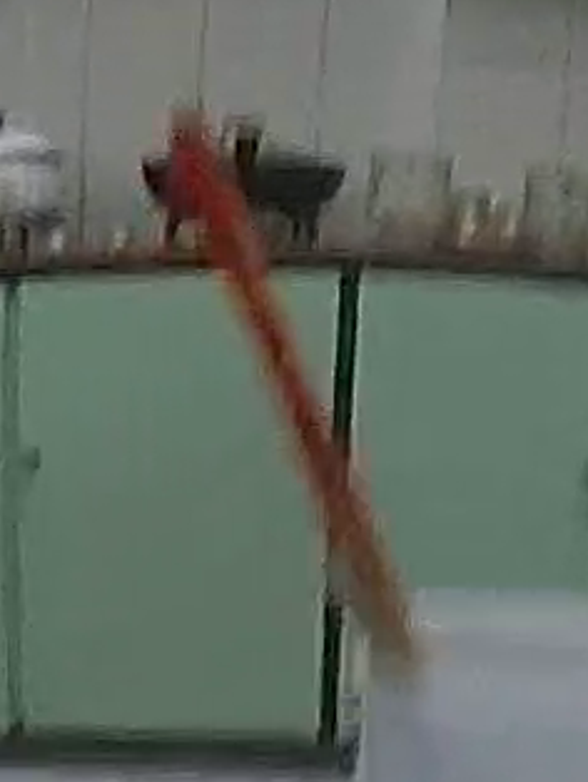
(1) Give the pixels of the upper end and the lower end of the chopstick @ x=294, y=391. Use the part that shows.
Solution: x=174, y=112 and x=409, y=678
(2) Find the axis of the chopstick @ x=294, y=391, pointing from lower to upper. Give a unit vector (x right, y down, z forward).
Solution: x=-0.36, y=-0.92, z=-0.19
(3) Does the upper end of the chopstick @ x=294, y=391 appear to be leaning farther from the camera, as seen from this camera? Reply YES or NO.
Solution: NO
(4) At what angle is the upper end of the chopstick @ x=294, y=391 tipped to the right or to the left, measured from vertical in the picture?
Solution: 23 deg left
